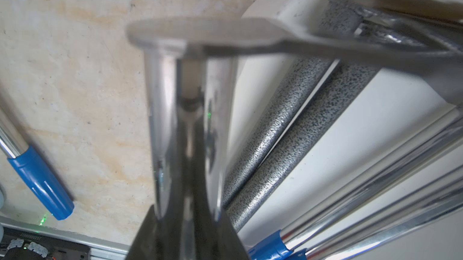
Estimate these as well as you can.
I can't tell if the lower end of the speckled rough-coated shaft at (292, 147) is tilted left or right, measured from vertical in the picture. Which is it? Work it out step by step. Ends: lower (230, 223); upper (363, 61)
Result: left
